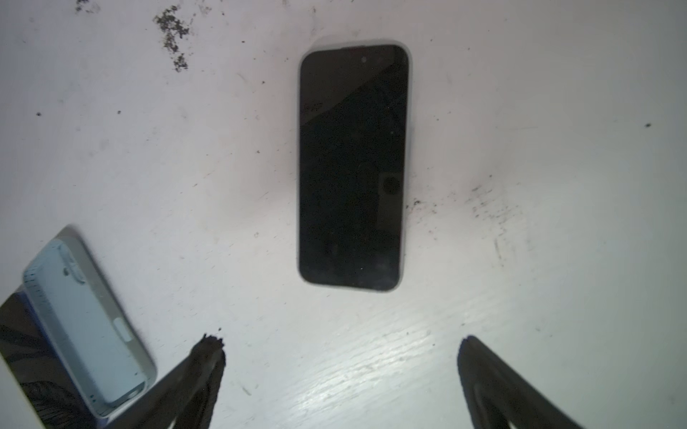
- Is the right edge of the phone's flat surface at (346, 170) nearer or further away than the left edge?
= Nearer.
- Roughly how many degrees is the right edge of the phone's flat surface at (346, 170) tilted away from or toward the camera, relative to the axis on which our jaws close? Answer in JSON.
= {"direction": "toward", "degrees": 13}
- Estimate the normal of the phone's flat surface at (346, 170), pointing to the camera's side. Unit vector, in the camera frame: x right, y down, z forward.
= (-0.20, 0.09, -0.97)
